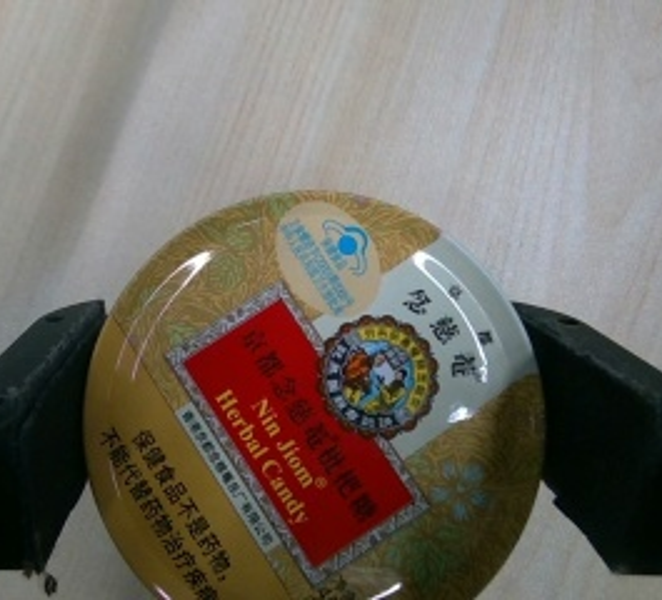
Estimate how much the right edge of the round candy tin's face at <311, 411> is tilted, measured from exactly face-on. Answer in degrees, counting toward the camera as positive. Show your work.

Normal (right, down, forward): [0.13, -0.10, -0.99]
Result: -5

